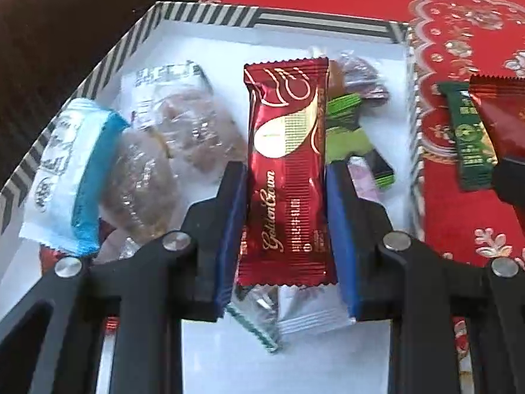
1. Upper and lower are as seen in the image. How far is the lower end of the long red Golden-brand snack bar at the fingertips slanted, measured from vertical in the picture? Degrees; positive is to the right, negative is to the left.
-2
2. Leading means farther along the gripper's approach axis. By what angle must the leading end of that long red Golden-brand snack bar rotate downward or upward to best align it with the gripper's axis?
Turn it 47 degrees down
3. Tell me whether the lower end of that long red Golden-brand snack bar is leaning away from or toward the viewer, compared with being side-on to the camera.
Toward
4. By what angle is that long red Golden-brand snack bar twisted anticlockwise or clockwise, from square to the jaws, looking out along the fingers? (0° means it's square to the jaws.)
2 degrees clockwise
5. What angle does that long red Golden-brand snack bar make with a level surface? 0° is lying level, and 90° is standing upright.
22 degrees
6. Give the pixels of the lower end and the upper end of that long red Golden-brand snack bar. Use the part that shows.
column 283, row 286 and column 289, row 57
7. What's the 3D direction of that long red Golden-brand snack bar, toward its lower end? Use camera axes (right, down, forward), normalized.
x=-0.05, y=0.99, z=-0.16
